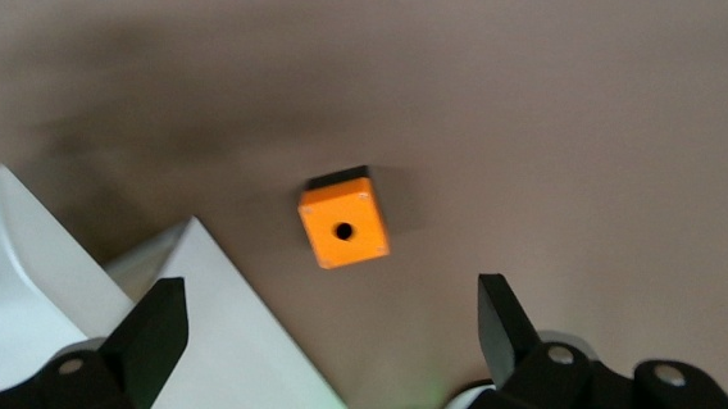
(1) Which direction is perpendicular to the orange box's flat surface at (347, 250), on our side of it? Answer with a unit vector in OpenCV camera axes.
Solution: x=-0.03, y=0.50, z=-0.87
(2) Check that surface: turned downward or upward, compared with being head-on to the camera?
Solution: downward
